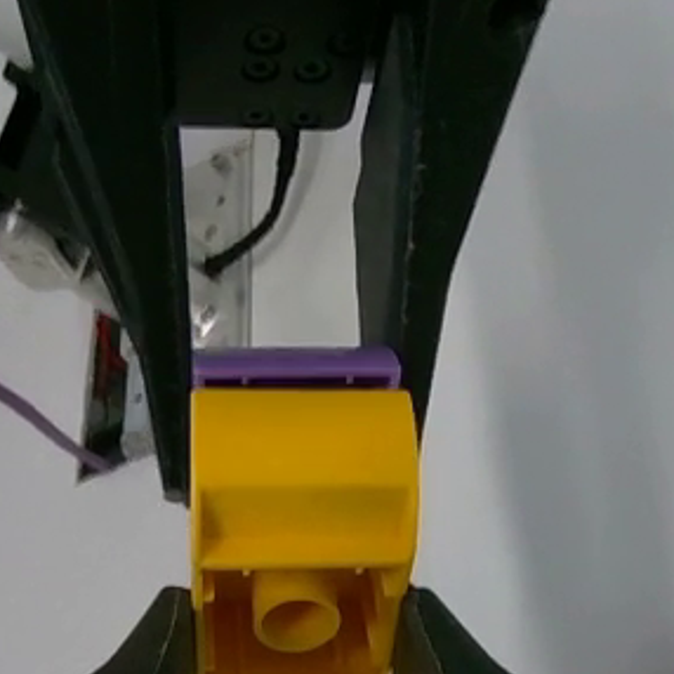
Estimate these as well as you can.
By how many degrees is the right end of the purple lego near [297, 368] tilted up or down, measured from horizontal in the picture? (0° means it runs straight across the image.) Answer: 0°
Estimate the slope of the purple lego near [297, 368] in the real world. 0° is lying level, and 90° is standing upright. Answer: 44°
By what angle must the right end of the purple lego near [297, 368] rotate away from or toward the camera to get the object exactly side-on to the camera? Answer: turn it toward the camera by 10°
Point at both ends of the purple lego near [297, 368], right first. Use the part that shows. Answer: [399, 368] and [194, 368]
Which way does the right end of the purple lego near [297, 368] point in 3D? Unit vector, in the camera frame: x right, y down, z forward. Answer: (0.98, 0.01, 0.21)
